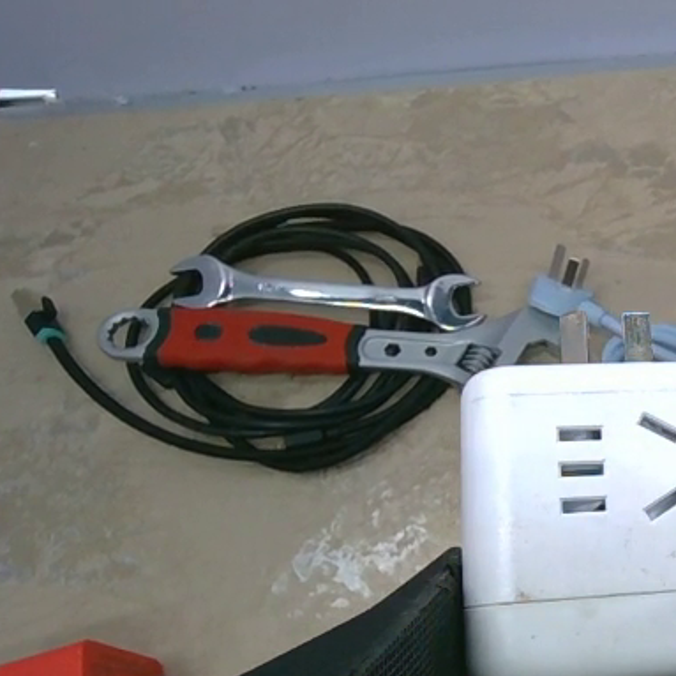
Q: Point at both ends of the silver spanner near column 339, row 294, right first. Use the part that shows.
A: column 483, row 307 and column 171, row 280
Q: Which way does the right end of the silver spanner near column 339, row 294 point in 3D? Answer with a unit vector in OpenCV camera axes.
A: [0.95, 0.06, -0.31]
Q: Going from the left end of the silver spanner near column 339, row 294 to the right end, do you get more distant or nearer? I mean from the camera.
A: nearer
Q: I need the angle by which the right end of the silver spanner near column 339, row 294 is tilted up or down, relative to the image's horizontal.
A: down by 5 degrees
